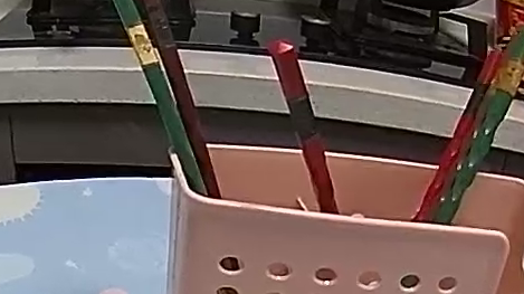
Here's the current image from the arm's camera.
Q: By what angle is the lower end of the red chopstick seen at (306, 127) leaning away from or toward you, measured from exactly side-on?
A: 39° away from me
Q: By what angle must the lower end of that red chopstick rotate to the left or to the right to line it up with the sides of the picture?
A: turn it 17° to the left
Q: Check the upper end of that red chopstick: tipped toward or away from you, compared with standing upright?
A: toward me
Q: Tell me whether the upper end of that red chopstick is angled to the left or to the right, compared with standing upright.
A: to the left
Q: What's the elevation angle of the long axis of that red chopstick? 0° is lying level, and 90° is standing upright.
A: 61°
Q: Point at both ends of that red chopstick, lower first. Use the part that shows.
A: (330, 215) and (278, 40)
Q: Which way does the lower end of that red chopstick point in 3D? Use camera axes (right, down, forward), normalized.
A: x=0.25, y=0.74, z=0.63
